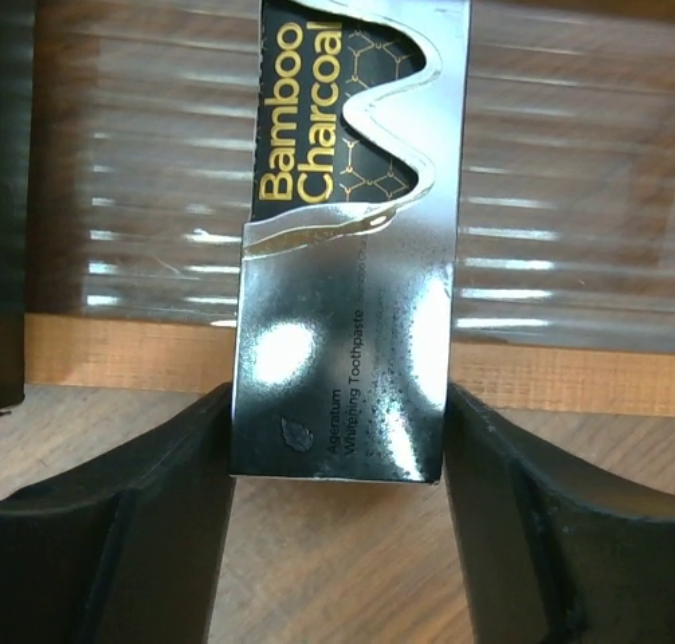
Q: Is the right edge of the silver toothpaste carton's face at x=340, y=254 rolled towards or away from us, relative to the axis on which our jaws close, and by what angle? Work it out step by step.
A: Normal (right, down, forward): x=0.00, y=-0.04, z=-1.00
Line between the fingertips: x=1.00, y=0.00, z=-0.01
Result: Away from us by 1 degree.
